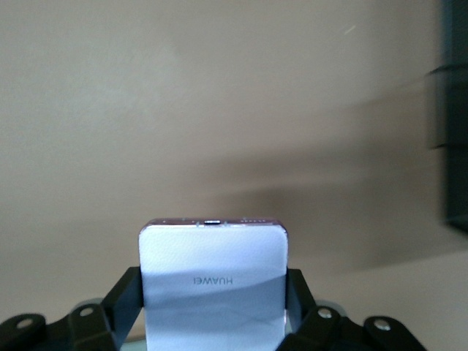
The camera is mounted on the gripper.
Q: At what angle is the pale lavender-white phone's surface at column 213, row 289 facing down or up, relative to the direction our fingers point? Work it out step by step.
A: Normal (right, down, forward): x=-0.02, y=0.13, z=-0.99
Fingers: x=0.00, y=-0.11, z=0.99
Result: 1 degree down
